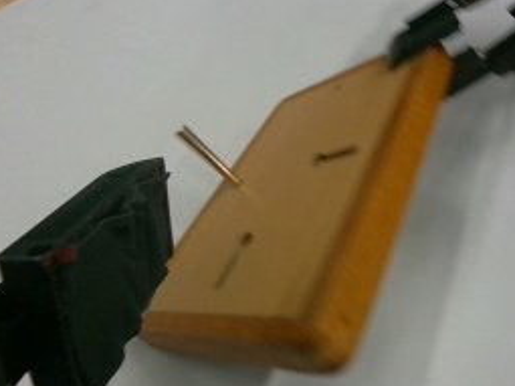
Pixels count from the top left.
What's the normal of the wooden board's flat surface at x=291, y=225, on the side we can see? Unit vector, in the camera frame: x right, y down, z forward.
(-0.61, -0.66, -0.44)
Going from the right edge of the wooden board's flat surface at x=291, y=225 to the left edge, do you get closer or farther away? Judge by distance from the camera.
Farther away
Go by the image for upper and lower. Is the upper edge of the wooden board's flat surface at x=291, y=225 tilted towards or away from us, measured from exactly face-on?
Away
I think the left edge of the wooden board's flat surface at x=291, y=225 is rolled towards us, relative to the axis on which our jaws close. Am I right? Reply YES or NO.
NO
